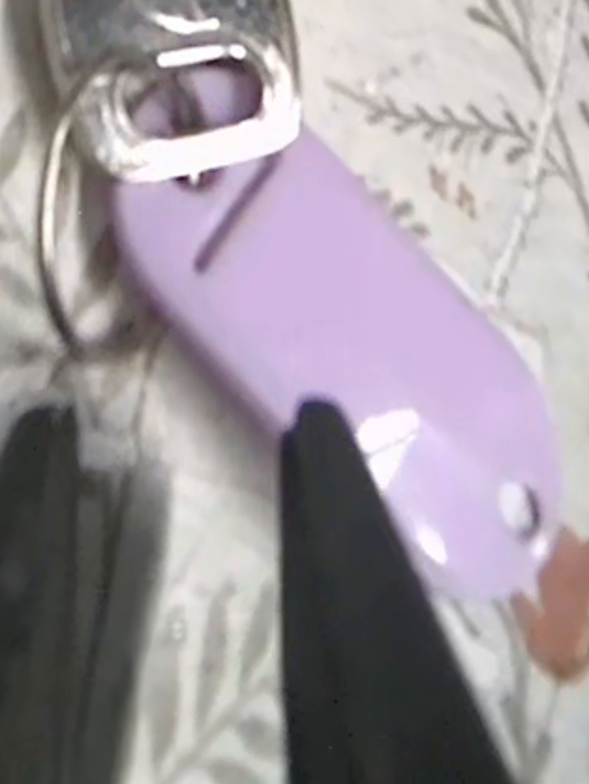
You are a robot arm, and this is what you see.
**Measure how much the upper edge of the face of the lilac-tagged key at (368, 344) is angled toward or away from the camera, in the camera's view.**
Away by 7 deg.

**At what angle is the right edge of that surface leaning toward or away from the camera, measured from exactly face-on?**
Away by 31 deg.

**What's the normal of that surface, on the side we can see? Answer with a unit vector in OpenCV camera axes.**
[0.47, -0.08, -0.88]

